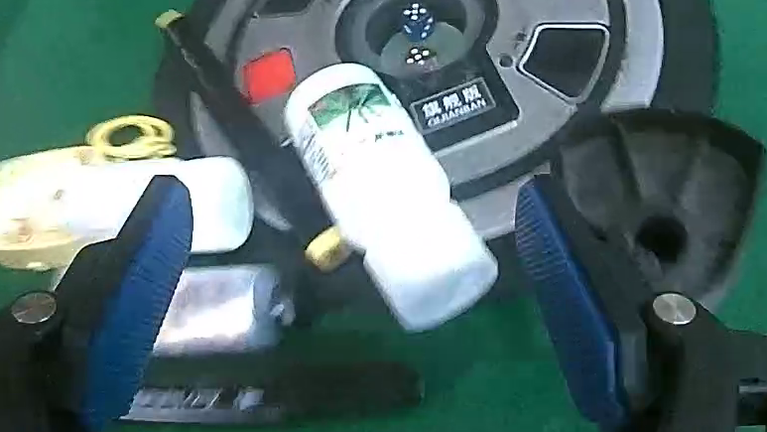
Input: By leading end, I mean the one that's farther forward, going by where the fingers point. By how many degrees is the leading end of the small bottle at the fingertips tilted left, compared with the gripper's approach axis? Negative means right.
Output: 28
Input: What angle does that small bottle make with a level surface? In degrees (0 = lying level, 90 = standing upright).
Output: 8°
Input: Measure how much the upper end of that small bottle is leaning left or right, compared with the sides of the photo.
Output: 29° left
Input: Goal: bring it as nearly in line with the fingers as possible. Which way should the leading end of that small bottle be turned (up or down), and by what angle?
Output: Turn it 32° down
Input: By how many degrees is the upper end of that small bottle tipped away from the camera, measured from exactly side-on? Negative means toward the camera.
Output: 26
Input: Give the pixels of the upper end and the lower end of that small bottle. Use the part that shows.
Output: 316,72 and 453,317
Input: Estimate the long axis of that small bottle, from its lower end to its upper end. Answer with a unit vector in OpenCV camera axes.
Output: x=-0.44, y=-0.81, z=0.39
